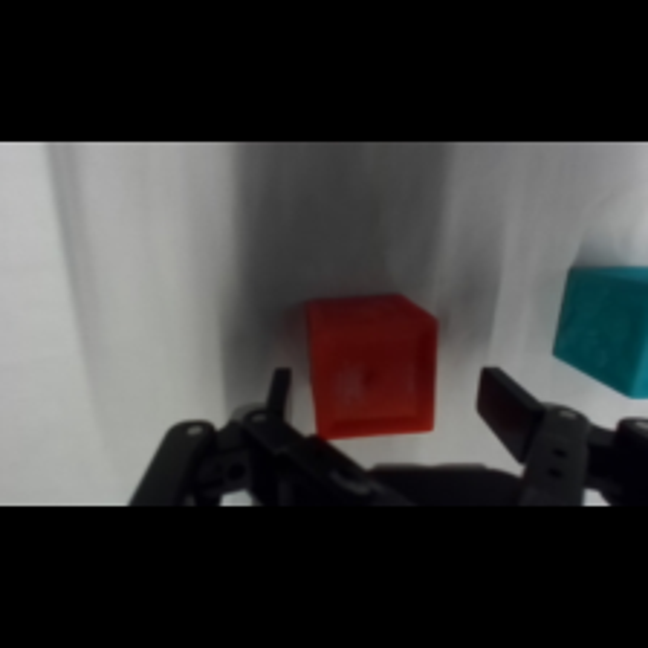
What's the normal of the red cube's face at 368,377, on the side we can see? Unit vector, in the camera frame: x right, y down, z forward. (0.04, 0.30, -0.95)
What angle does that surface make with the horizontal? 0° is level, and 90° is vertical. 3°
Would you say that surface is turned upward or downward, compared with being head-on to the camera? Downward
